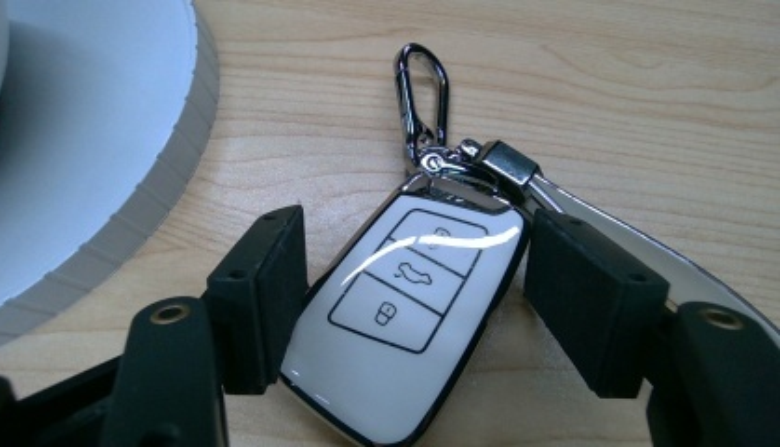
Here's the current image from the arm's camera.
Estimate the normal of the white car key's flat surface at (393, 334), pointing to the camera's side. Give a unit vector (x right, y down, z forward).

(-0.04, -0.36, -0.93)

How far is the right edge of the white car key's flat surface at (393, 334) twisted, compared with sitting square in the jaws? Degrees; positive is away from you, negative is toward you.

-4

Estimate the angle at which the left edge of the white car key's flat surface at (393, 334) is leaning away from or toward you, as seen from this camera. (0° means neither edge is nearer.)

2 degrees away

